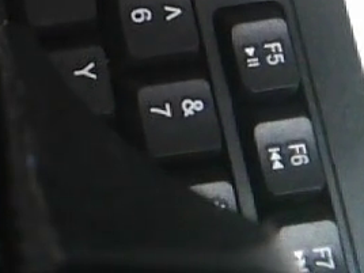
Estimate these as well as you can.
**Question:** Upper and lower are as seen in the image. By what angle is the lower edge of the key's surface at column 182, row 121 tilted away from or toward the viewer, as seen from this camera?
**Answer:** Away from the viewer by 4°

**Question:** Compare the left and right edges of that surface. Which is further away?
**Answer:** The right edge

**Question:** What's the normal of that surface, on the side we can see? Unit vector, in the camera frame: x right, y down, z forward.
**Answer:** x=0.23, y=0.08, z=-0.97

